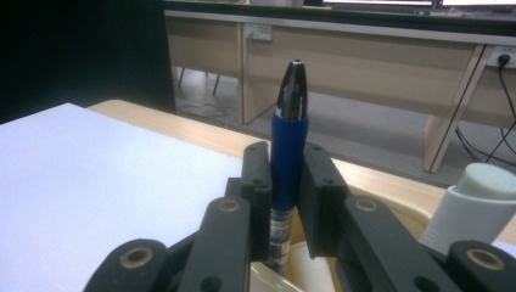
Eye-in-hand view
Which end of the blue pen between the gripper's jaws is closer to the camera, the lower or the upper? Upper.
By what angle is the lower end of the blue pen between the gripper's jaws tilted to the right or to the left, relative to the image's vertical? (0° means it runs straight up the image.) 5 degrees left.
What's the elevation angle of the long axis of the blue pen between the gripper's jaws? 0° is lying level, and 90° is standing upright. 80 degrees.
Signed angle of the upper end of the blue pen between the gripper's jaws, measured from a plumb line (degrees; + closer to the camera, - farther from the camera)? -10
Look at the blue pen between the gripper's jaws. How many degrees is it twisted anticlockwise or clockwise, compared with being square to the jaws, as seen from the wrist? 2 degrees clockwise.
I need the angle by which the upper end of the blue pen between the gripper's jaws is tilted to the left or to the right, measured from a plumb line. 0 degrees.
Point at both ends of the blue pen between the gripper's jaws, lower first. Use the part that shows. (276, 273) and (297, 60)
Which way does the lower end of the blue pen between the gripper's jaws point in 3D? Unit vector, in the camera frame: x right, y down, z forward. x=-0.04, y=0.93, z=0.37
